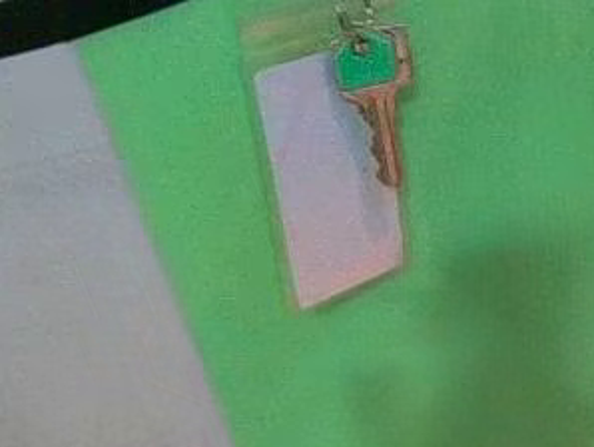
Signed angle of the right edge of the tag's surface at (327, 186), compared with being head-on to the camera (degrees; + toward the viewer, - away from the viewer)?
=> -26
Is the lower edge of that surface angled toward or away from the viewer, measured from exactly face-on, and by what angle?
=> away from the viewer by 7 degrees
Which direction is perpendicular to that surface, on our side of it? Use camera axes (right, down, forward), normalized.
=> [0.40, 0.14, -0.91]
